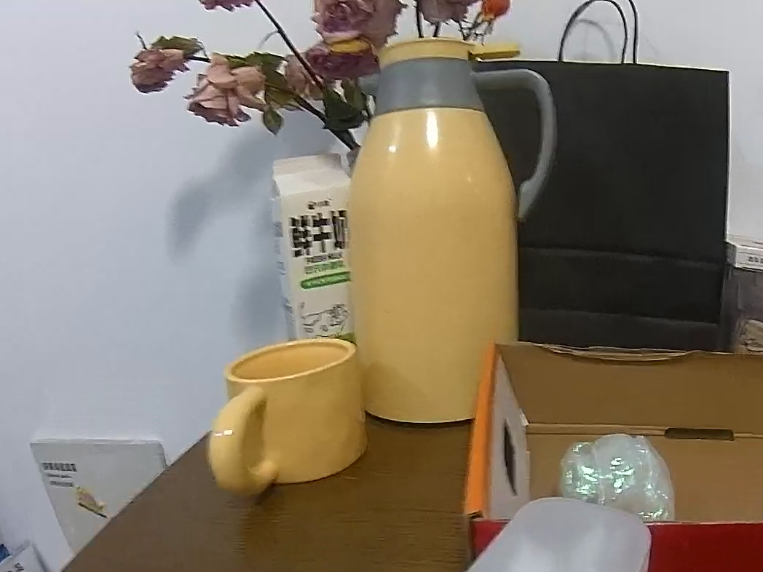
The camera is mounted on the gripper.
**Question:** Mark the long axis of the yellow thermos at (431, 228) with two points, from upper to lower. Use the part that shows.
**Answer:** (441, 38) and (428, 423)

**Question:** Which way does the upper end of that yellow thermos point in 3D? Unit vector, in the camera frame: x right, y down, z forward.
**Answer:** x=-0.01, y=-1.00, z=-0.03

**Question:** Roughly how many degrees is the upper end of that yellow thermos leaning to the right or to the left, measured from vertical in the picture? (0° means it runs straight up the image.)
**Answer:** 2 degrees right

